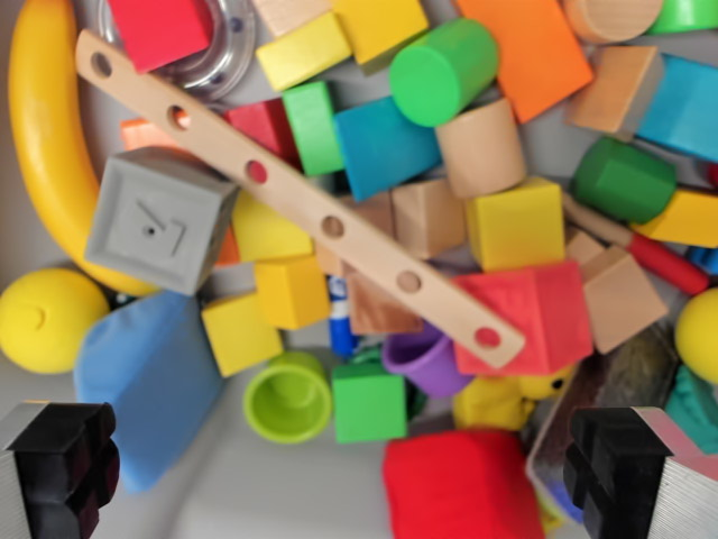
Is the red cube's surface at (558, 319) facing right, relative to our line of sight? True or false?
true
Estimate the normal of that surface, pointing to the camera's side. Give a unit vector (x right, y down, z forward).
(0.71, -0.11, -0.69)
